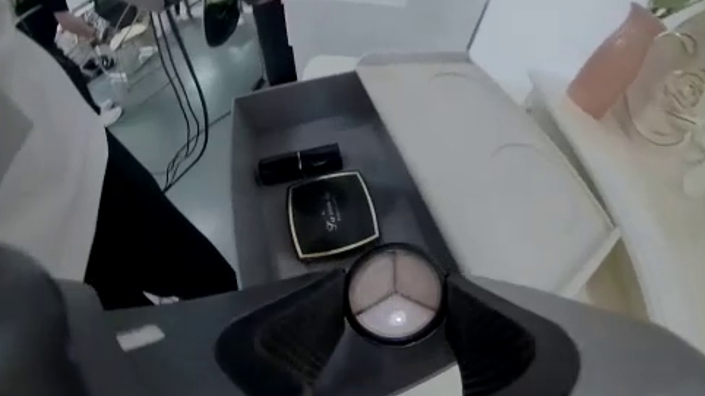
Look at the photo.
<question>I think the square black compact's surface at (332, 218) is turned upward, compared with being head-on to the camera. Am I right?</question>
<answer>Yes.</answer>
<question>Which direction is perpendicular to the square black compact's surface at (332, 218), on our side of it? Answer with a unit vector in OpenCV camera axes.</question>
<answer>x=-0.04, y=-0.42, z=-0.91</answer>
